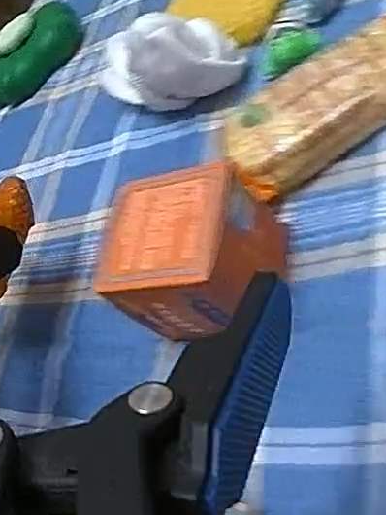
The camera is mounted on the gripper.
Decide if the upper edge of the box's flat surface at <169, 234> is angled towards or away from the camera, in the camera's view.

away

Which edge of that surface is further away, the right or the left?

left

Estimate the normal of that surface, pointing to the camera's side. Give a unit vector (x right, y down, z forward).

[-0.56, -0.44, -0.70]

